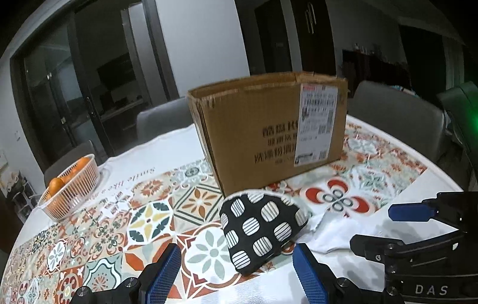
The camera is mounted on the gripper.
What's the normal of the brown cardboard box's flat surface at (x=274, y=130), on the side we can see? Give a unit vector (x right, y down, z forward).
x=0.34, y=0.40, z=-0.85
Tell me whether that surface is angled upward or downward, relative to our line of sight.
down
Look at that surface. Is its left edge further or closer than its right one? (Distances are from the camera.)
closer
